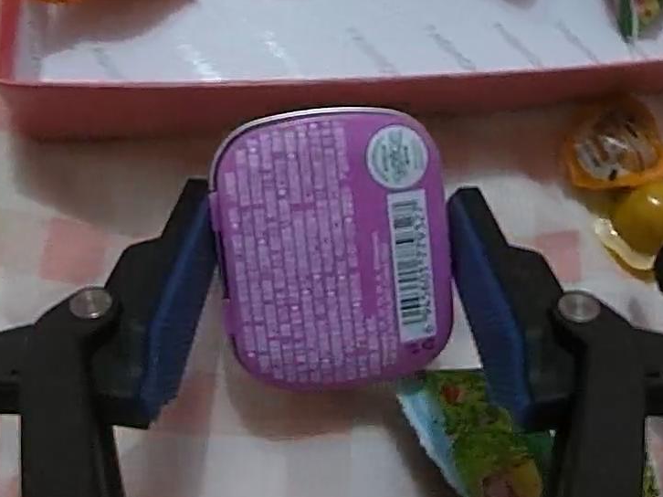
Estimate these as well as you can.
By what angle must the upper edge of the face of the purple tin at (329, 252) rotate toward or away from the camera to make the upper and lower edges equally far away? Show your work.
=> Normal (right, down, forward): x=0.12, y=0.12, z=-0.99
Result: Turn it 7 degrees away from the camera
